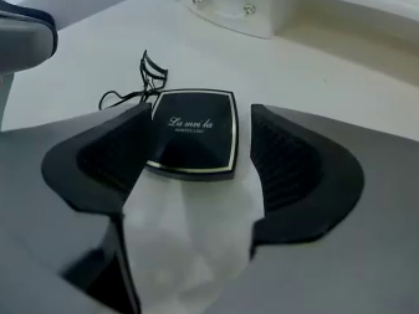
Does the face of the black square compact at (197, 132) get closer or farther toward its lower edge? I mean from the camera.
Closer.
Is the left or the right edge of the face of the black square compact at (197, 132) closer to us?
The right edge.
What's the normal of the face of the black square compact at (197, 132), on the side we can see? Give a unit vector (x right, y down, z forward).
x=-0.08, y=-0.30, z=-0.95
